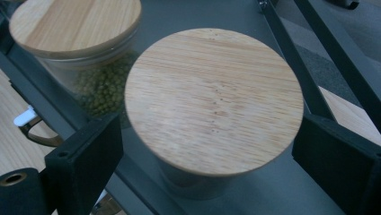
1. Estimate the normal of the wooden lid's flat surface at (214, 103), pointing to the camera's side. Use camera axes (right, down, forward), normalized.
x=0.02, y=-0.53, z=-0.85
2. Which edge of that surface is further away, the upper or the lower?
the upper edge
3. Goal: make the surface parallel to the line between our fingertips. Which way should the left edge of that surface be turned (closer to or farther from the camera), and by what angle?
0 degrees
